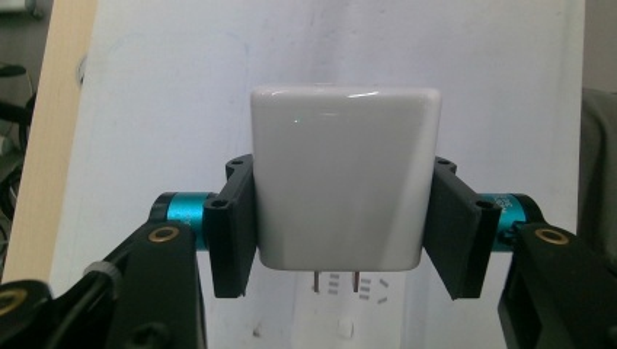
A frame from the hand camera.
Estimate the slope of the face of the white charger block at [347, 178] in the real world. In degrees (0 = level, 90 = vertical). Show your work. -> Normal (right, down, forward): (-0.03, 0.32, -0.95)
Up: (-0.20, -0.12, -0.97)
Result: 27 degrees
